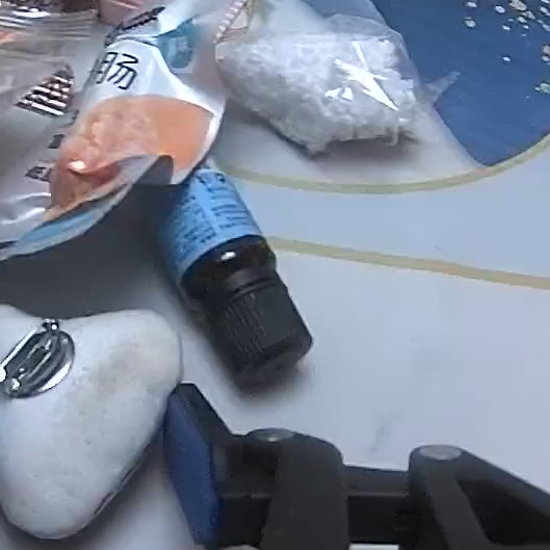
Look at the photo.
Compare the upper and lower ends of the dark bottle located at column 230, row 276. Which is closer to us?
lower
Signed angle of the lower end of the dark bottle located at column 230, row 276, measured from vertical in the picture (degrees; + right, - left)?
26
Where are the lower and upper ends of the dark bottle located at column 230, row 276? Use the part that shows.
column 278, row 377 and column 179, row 175
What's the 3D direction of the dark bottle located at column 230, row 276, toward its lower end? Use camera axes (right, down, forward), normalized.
[0.44, 0.85, -0.29]
